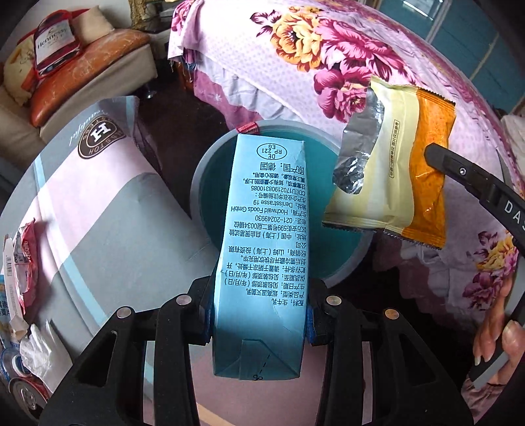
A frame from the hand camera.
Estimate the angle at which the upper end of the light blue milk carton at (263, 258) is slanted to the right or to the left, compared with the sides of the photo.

Right by 5 degrees.

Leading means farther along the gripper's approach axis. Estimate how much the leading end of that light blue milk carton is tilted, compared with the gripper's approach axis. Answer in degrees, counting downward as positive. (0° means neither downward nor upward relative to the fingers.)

-59

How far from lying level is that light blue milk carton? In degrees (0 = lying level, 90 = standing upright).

5 degrees.

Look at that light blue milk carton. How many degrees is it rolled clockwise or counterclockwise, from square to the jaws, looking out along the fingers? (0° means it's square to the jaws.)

CW by 6 degrees.

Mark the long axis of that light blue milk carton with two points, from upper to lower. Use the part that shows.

(273, 135) and (251, 380)

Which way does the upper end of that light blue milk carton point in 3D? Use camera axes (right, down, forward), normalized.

(0.08, -0.96, 0.27)

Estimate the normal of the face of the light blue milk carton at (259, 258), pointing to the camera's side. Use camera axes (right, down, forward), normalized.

(0.06, -0.27, -0.96)

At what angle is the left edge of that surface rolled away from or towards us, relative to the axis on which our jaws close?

Towards by 1 degree.

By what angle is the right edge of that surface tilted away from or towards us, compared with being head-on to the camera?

Away by 2 degrees.

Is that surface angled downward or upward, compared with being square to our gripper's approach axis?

Up.

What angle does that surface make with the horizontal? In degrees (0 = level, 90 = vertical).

5 degrees.

